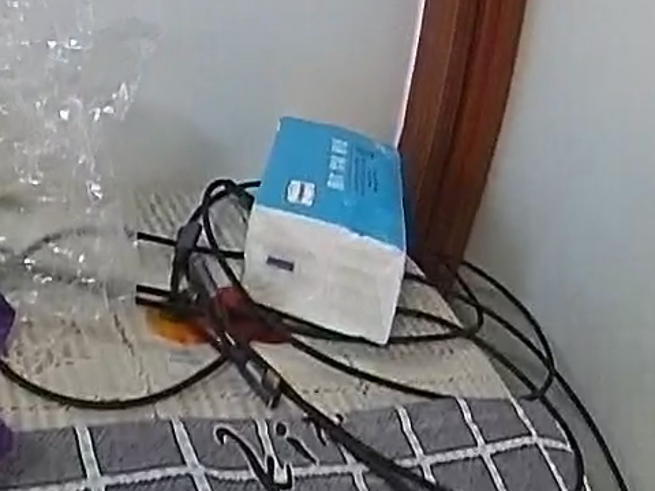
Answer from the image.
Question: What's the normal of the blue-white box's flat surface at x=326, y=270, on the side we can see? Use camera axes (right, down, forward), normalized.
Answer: x=-0.08, y=0.40, z=-0.91

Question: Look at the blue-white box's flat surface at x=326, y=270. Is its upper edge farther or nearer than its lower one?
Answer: nearer

